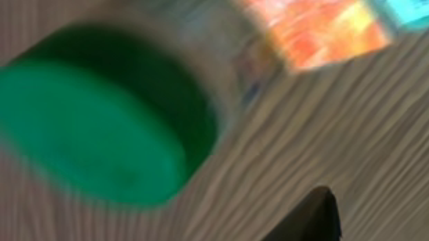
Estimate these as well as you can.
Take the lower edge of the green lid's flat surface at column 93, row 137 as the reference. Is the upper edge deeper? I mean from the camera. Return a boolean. False
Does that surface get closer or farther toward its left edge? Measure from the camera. Farther.
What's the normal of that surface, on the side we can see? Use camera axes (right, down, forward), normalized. x=-0.48, y=0.65, z=-0.59
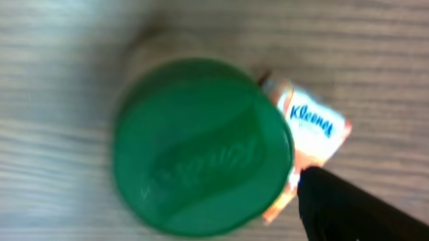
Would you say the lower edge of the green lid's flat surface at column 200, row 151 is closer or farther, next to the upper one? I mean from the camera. Farther.
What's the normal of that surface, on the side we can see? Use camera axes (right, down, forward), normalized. x=0.24, y=0.44, z=-0.87
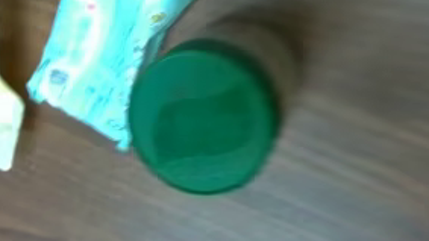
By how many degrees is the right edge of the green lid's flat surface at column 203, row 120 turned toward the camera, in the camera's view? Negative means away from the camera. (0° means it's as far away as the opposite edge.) 18
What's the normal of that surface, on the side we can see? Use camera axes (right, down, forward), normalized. x=-0.27, y=0.33, z=-0.90
